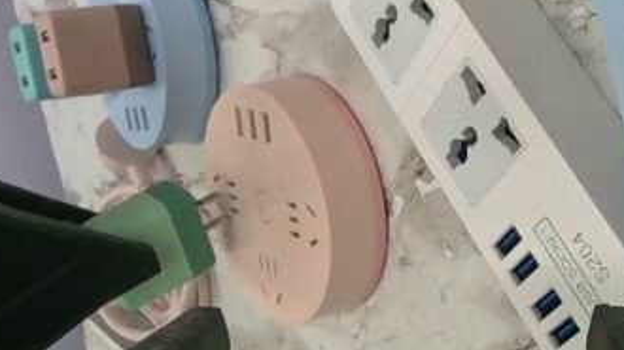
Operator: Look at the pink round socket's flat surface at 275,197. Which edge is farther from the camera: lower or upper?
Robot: lower
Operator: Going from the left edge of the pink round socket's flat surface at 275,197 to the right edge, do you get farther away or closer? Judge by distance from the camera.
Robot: closer
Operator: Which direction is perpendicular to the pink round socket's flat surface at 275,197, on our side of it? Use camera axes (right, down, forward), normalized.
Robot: x=-0.84, y=0.20, z=-0.51
